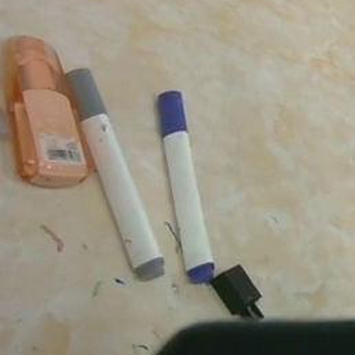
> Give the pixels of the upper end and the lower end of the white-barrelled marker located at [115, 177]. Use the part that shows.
[76, 70] and [153, 278]
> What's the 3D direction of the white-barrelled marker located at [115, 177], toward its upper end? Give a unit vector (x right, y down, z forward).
x=-0.30, y=-0.87, z=0.39
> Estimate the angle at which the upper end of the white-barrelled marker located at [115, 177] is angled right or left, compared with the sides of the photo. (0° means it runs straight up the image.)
20 degrees left
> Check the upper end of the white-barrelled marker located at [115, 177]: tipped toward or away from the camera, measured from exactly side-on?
Away
